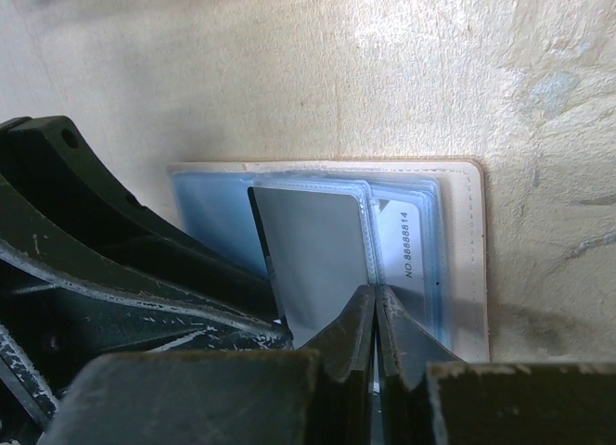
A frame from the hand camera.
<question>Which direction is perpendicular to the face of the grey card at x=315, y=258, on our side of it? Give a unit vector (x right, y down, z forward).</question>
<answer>x=-0.63, y=0.34, z=-0.70</answer>
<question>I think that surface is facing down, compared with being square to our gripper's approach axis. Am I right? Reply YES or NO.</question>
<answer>NO</answer>
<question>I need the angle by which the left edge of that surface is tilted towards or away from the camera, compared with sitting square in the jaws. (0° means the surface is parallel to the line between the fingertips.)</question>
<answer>Away by 30°</answer>
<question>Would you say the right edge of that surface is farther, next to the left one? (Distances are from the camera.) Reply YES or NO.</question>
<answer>NO</answer>
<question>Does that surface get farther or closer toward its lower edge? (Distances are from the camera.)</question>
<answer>Farther</answer>
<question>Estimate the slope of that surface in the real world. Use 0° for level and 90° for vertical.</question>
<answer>4°</answer>
